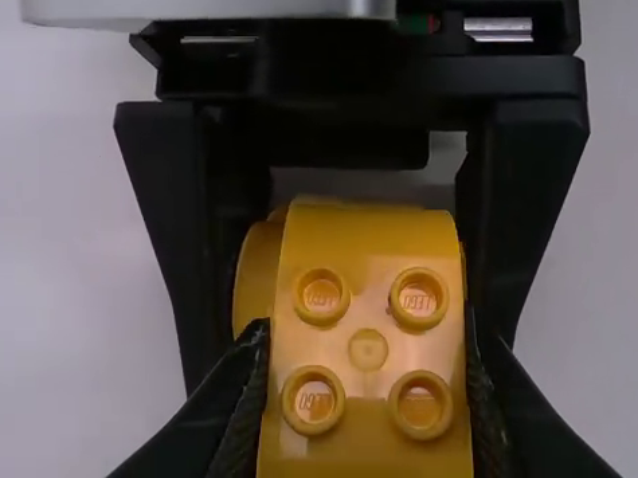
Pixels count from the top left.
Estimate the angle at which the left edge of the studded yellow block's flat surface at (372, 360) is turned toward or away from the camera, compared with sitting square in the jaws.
Away by 1°
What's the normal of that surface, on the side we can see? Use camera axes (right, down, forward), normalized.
[-0.08, -0.33, -0.94]
